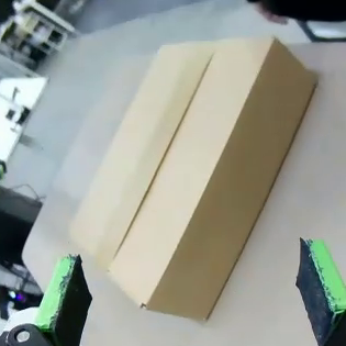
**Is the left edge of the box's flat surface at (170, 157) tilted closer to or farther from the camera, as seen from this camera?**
farther from the camera

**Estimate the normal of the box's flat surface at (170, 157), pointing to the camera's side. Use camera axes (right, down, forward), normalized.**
x=-0.72, y=-0.36, z=-0.59

